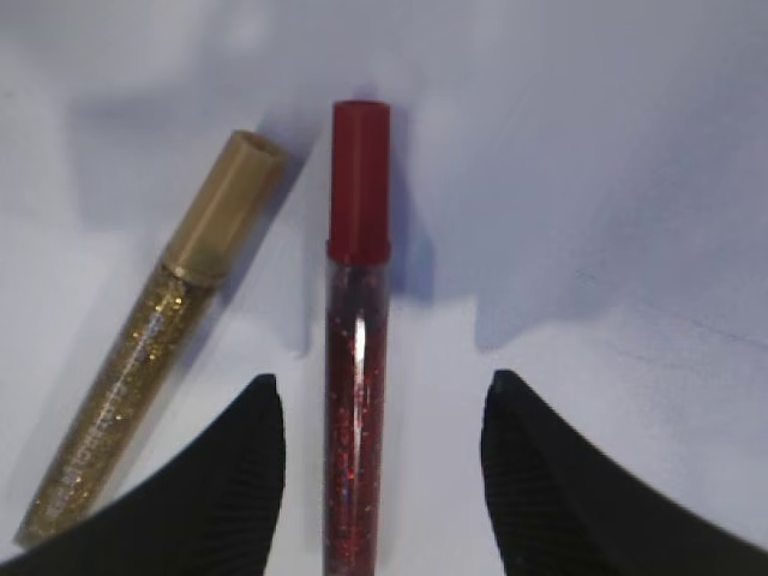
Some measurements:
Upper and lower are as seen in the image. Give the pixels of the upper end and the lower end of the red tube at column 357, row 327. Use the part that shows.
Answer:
column 362, row 101 and column 352, row 575
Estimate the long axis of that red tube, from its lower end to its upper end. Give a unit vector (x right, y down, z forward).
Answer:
x=0.03, y=-0.93, z=-0.37
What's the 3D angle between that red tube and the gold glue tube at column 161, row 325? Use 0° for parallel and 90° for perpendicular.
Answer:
30°
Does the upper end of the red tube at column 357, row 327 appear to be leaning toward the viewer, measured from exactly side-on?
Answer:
yes
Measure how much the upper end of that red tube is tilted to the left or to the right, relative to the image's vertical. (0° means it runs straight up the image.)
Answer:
1° right
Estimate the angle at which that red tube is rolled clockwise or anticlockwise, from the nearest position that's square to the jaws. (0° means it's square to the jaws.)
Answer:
2° clockwise
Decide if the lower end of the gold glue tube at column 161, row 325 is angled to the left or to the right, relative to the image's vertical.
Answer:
left
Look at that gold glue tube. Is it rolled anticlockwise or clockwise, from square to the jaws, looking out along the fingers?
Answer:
clockwise
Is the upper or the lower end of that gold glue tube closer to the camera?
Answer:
upper
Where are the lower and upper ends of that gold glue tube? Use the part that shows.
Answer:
column 36, row 551 and column 265, row 138
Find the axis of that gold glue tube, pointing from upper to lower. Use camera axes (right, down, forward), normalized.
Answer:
x=-0.53, y=0.77, z=0.34
